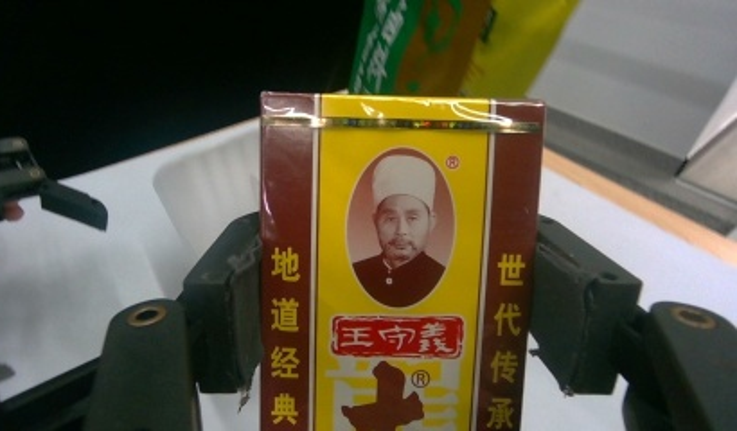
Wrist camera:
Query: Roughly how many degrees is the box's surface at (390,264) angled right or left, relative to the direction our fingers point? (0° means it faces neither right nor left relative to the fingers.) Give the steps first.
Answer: Normal (right, down, forward): (0.04, 0.11, -0.99)
Fingers: (-0.04, -0.31, 0.95)
Result: 0 degrees
